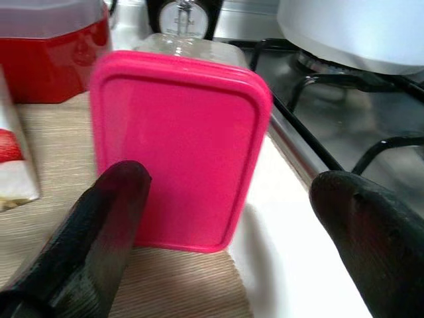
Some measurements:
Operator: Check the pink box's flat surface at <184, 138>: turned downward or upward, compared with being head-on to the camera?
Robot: Down
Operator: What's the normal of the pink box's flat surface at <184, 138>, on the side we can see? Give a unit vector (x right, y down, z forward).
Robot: [0.02, 0.53, -0.85]
